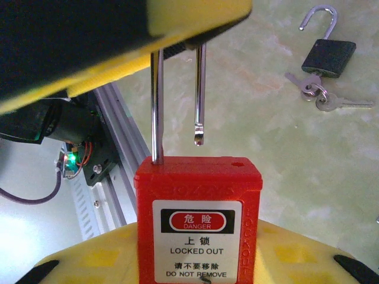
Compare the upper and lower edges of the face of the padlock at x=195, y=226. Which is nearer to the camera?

upper

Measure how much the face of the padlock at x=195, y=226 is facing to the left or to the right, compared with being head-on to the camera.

0°

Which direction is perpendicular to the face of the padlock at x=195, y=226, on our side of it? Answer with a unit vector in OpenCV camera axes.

[-0.02, 0.17, -0.98]

